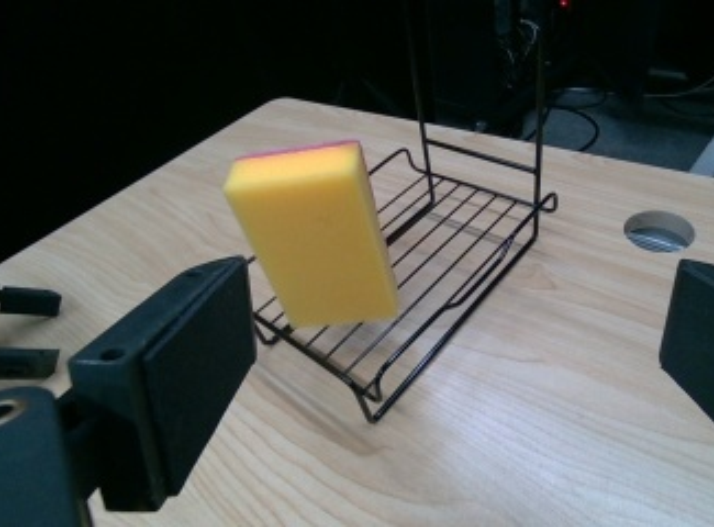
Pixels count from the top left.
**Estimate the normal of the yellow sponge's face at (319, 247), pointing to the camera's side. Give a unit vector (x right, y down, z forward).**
x=-0.09, y=0.66, z=-0.74

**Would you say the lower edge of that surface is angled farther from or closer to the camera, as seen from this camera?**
Farther.

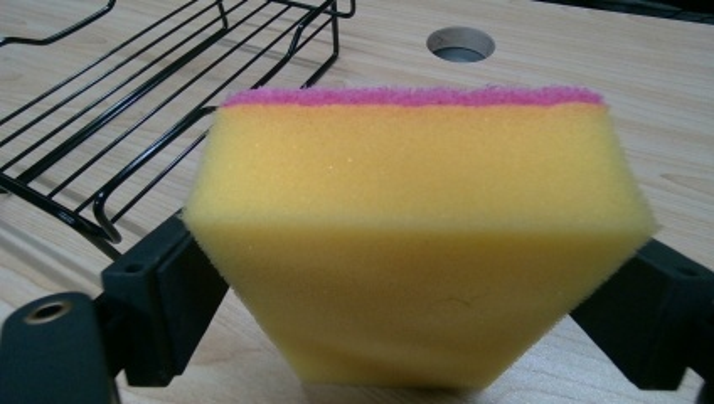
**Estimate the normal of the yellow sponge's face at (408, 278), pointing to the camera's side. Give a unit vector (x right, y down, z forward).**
x=-0.07, y=0.79, z=-0.61

